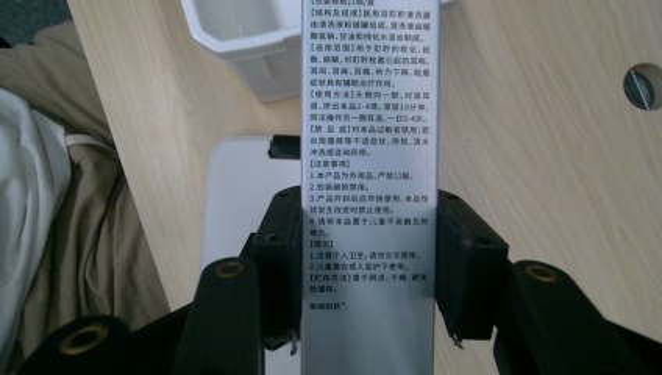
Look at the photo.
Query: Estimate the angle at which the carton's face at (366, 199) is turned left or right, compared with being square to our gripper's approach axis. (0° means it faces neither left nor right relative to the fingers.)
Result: Right by 2°
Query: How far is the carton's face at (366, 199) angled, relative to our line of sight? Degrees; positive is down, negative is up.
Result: 2
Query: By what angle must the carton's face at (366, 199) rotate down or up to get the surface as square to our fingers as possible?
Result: Turn it down by 18°
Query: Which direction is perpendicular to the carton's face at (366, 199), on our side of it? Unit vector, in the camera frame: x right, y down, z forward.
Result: (0.04, 0.00, -1.00)
